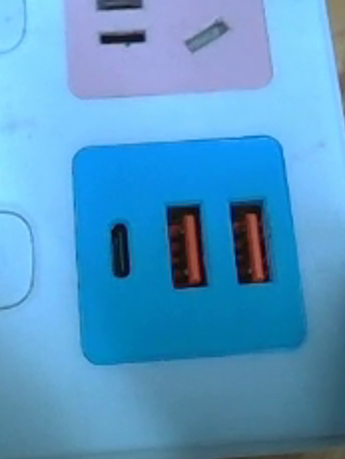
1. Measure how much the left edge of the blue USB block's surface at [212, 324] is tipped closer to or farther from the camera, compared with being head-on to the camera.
7° closer to the camera
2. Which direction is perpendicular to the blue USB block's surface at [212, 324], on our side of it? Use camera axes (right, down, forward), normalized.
x=0.07, y=-0.22, z=-0.97
